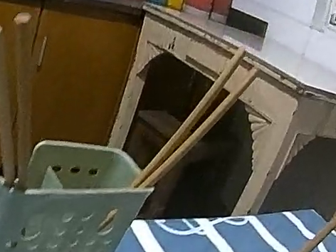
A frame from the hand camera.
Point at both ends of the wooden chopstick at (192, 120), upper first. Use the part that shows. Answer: (244, 48) and (133, 188)
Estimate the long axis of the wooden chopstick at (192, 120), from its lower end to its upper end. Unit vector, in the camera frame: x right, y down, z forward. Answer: x=0.66, y=-0.75, z=-0.04
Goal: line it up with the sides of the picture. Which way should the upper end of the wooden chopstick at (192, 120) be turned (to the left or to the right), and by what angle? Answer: Turn it left by 38 deg.
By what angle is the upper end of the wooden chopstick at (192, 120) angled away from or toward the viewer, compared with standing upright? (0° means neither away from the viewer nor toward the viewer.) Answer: Away by 16 deg.
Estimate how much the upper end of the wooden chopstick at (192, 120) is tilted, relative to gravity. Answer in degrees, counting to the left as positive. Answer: -18
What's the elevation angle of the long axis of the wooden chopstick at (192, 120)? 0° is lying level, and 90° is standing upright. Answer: 66 deg.
